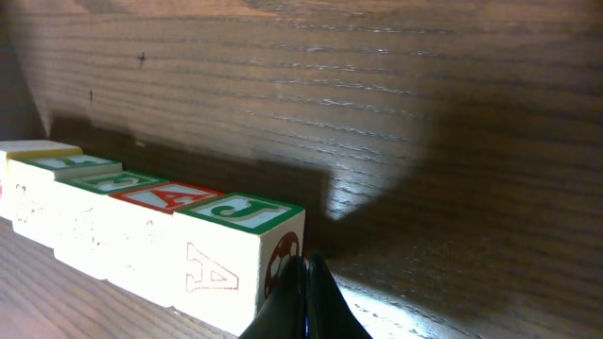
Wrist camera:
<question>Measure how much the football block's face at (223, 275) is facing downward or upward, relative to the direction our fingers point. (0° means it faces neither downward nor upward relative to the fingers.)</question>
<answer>Up by 16 degrees</answer>
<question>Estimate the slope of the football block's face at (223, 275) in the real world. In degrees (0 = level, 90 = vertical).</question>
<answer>1 degree</answer>
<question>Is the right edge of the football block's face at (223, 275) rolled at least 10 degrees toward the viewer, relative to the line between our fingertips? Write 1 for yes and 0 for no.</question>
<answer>1</answer>
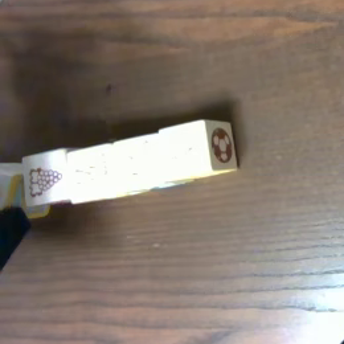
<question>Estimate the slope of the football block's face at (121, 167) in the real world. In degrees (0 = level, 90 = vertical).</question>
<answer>0 degrees</answer>
